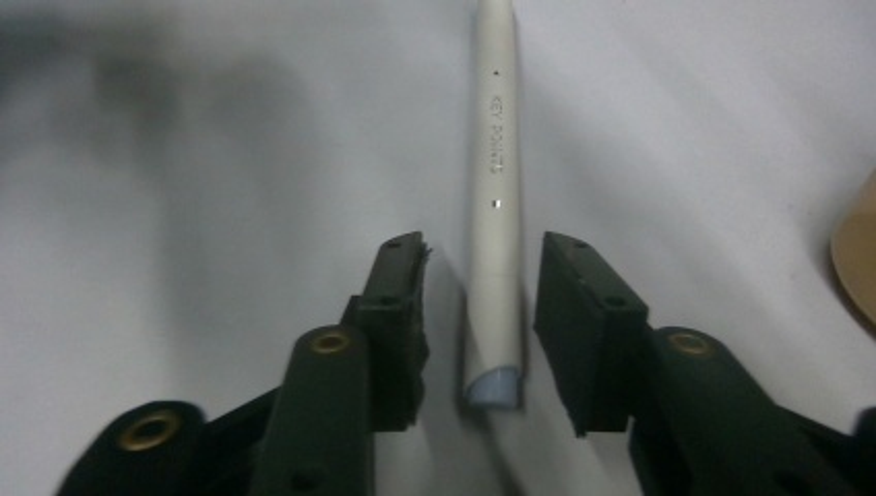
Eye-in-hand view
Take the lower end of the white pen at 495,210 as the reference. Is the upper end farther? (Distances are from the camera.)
Yes.
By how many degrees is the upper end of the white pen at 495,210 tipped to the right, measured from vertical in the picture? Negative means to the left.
0
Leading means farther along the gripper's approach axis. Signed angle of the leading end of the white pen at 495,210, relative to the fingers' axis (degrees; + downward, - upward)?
-43
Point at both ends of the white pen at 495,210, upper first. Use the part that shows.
496,0 and 493,407
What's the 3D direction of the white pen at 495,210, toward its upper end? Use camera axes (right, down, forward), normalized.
x=0.07, y=-0.87, z=0.48
